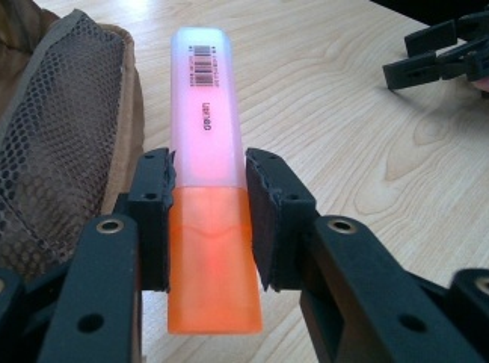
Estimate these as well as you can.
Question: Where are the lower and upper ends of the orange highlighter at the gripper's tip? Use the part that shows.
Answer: column 215, row 334 and column 202, row 26

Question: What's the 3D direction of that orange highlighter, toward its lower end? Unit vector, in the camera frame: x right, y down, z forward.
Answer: x=0.08, y=0.92, z=-0.38

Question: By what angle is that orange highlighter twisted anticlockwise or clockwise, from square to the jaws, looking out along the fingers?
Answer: anticlockwise by 1 degree

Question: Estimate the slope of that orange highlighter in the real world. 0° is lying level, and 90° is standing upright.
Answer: 16 degrees

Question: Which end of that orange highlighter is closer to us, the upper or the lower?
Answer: the lower end

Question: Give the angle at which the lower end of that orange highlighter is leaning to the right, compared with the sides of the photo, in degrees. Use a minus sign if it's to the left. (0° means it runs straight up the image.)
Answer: 2

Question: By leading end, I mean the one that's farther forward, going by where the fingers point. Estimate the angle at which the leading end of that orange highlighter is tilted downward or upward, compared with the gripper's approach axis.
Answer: upward by 50 degrees

